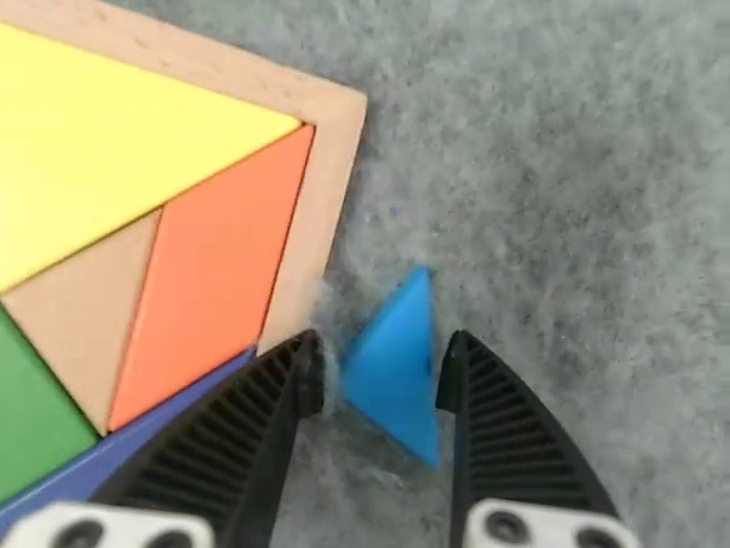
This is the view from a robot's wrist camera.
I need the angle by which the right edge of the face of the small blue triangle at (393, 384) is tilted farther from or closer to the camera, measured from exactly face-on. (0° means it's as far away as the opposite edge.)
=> 15° farther
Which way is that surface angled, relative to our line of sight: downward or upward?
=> down
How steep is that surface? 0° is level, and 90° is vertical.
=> 3°
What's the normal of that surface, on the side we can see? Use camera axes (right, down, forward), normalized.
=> (0.20, 0.09, -0.97)
